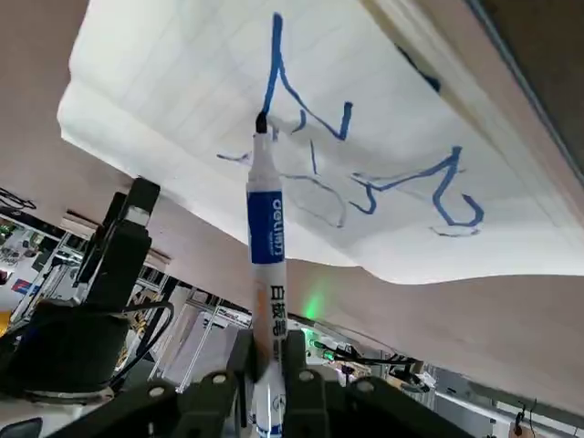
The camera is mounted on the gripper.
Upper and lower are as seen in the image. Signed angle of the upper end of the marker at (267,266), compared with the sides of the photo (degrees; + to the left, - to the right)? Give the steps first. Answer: Ends: upper (261,112); lower (274,436)
Result: 2
